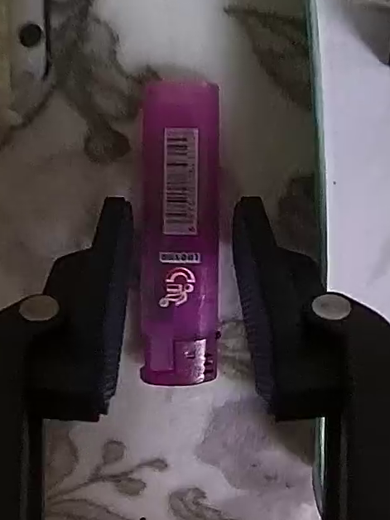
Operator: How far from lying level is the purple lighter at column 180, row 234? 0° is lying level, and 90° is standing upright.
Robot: 1°
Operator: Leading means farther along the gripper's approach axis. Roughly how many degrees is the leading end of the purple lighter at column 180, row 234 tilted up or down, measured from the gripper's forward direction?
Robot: up by 67°
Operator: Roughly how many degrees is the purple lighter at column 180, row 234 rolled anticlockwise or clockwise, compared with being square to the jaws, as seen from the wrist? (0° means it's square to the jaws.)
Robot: anticlockwise by 1°
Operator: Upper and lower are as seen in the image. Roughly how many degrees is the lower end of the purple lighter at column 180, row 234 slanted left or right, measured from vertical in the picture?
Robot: right by 1°
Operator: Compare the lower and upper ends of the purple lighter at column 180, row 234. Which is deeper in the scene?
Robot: the lower end
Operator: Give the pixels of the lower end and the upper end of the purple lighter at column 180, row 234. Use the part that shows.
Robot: column 183, row 385 and column 177, row 81
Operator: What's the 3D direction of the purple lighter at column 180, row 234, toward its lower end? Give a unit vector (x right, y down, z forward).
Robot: [0.02, 0.98, 0.20]
